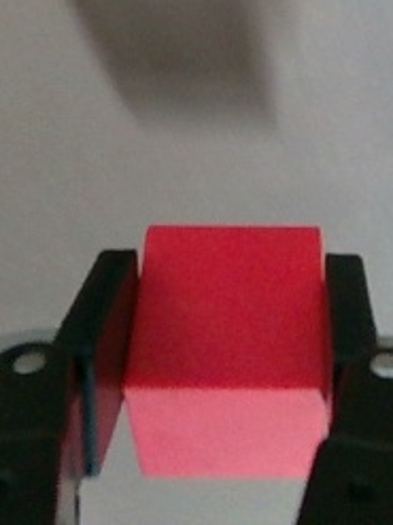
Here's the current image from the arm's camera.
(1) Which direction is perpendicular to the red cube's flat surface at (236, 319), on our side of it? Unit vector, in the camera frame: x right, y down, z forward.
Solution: (-0.10, -0.59, -0.80)
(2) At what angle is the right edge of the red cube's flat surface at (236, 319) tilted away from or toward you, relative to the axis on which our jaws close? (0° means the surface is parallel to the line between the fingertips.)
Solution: Toward by 1 deg.
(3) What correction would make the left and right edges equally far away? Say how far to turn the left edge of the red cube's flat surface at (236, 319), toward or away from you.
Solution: Turn it toward me by 5 deg.
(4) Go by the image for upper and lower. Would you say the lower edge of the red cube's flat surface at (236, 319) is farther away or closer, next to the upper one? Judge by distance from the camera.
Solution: Closer.
